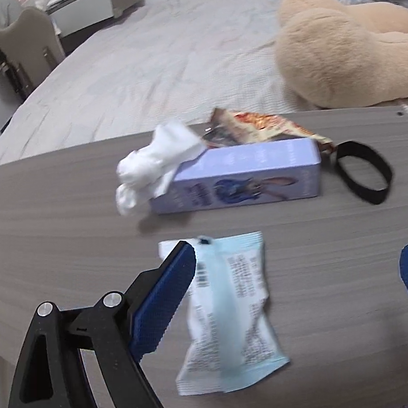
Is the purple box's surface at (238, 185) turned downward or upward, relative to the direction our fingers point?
Down.

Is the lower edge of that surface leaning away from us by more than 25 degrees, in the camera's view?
Yes.

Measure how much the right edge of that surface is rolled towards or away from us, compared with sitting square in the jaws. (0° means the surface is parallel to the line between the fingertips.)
9 degrees away.

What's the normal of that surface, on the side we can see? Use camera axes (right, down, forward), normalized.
(-0.07, 0.79, -0.61)

